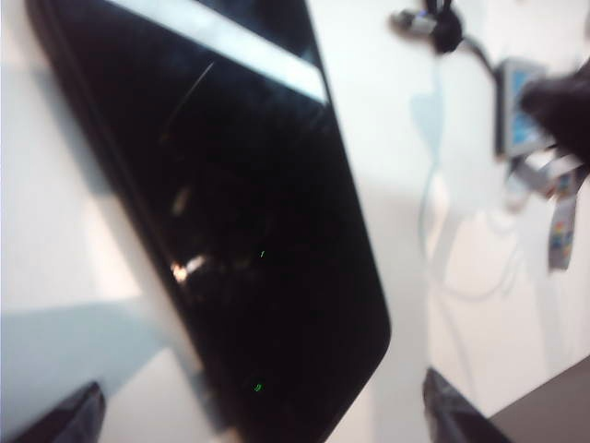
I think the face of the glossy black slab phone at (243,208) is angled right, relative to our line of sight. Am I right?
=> Yes
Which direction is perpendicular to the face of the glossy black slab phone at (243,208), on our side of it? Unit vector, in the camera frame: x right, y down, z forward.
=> [0.73, 0.06, -0.68]
